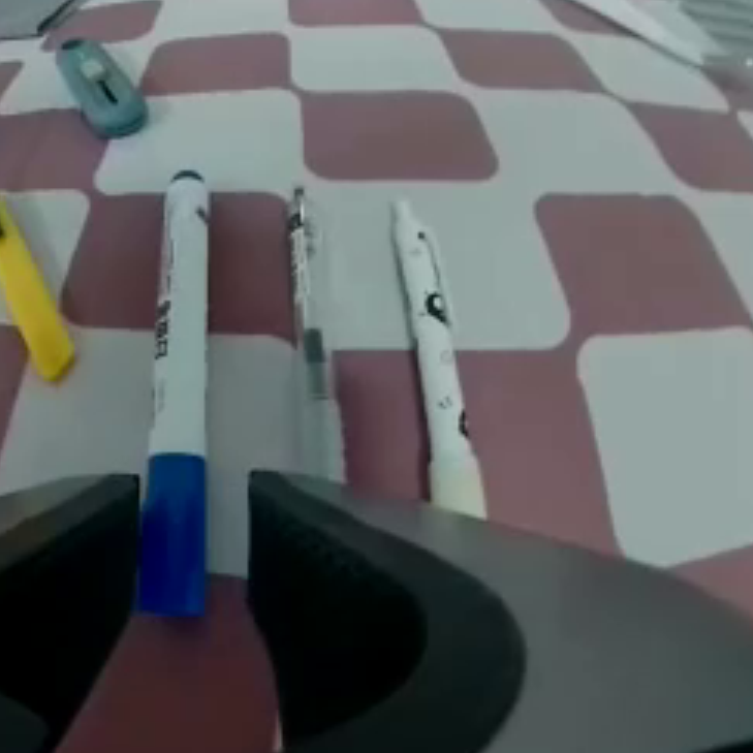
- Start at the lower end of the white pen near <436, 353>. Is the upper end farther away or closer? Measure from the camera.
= Farther away.
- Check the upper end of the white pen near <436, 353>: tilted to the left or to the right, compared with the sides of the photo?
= To the left.
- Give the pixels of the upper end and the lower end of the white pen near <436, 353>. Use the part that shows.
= <404, 199> and <458, 518>
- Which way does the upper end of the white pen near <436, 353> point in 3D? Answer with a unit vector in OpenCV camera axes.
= [-0.08, -0.92, 0.38]
